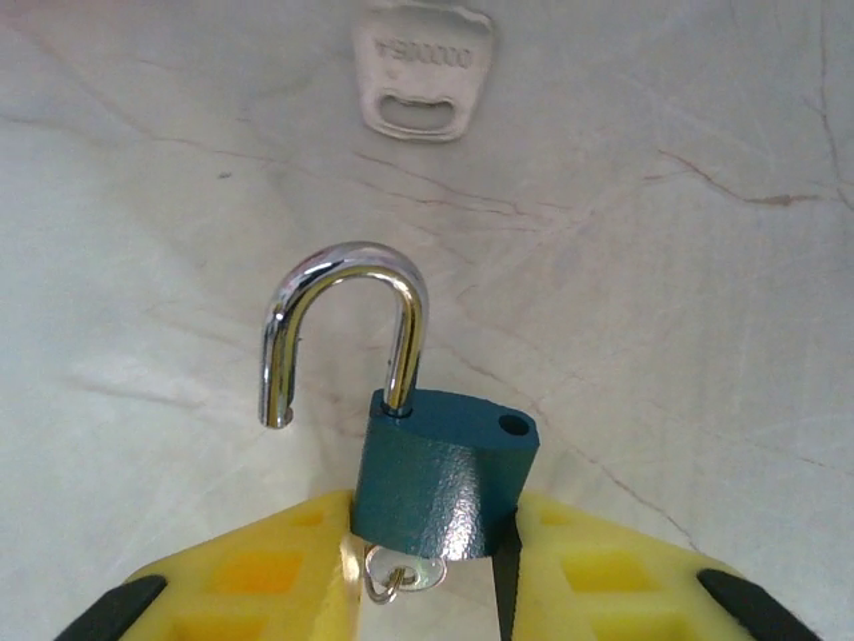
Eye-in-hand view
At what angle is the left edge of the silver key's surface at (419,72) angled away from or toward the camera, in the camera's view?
2 deg away.
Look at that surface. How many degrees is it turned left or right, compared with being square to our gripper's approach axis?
1 deg left.
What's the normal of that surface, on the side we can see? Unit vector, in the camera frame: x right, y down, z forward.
(-0.02, 0.20, -0.98)
